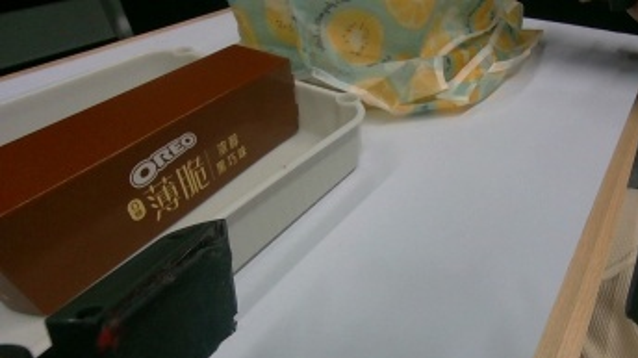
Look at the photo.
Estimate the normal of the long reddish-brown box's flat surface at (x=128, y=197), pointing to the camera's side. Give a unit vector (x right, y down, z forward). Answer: (0.80, 0.29, -0.53)
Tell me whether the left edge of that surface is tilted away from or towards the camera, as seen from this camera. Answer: Towards the camera.
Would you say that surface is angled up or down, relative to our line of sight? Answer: Down.
